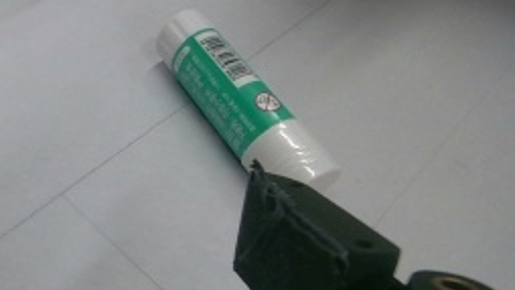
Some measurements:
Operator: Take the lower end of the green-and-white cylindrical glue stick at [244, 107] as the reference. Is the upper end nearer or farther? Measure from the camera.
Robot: farther
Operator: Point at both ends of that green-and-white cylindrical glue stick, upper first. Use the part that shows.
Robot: [167, 24] and [320, 191]
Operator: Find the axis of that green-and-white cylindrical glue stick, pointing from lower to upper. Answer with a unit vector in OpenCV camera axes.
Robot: x=-0.60, y=-0.70, z=0.37
